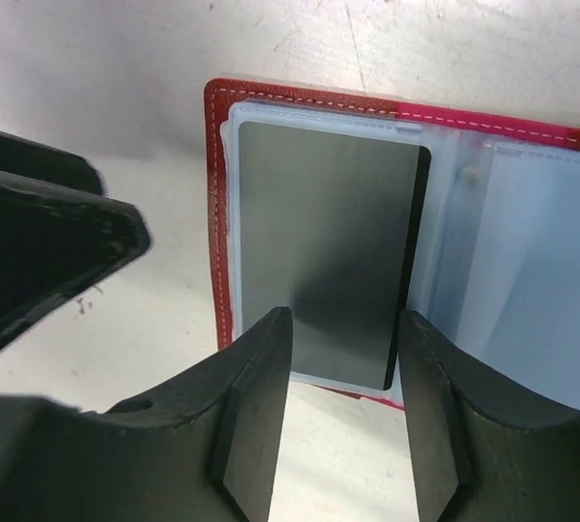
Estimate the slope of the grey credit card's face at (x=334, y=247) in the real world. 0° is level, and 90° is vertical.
3 degrees
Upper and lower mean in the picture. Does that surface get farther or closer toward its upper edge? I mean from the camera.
Closer
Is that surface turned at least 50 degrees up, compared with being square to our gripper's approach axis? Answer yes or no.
No
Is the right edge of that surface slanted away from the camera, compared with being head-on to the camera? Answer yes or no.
No
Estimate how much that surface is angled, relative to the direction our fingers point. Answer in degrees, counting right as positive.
-17
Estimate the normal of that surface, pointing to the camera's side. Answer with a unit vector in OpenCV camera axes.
x=-0.38, y=0.39, z=-0.84
